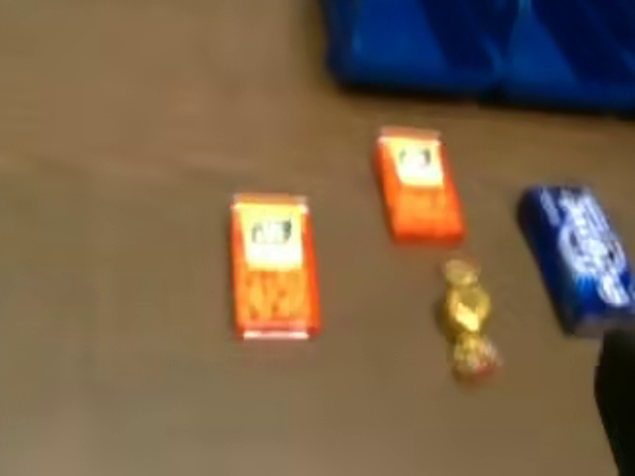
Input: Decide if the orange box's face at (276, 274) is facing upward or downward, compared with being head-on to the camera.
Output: Up
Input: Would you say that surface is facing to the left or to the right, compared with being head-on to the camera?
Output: Right
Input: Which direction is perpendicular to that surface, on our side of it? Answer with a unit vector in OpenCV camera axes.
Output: (0.24, -0.55, -0.80)
